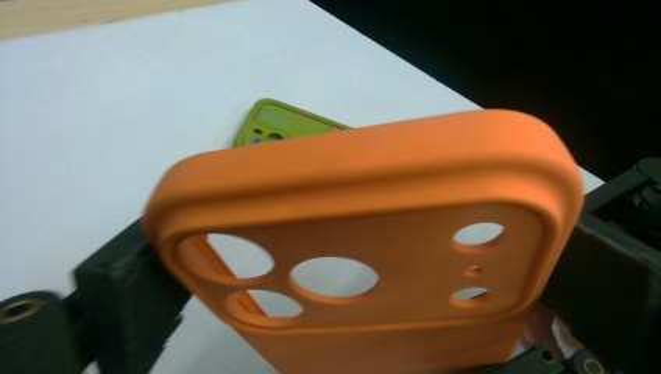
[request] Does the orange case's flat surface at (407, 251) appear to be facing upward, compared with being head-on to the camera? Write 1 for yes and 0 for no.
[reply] 0
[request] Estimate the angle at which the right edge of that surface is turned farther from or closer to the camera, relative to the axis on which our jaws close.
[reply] 2 degrees closer to the camera.
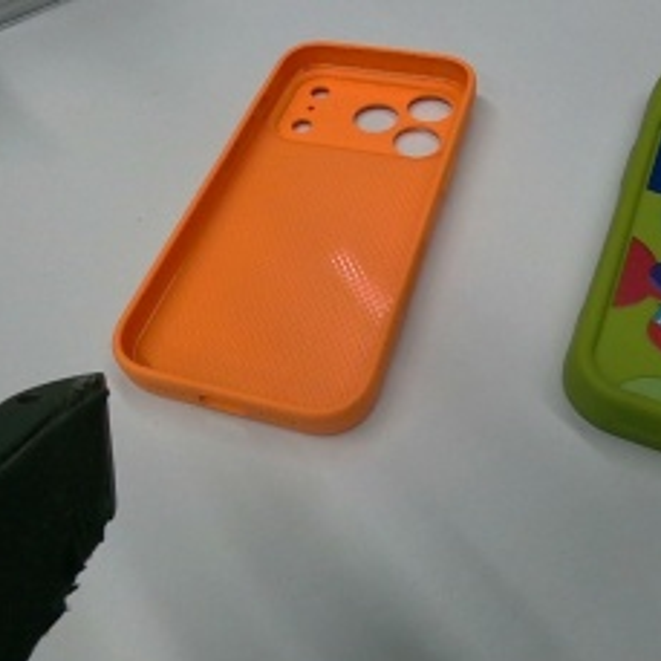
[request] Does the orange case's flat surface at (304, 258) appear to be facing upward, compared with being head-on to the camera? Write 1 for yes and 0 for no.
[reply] 1
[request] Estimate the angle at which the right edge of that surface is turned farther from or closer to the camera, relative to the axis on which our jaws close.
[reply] 5 degrees closer to the camera.
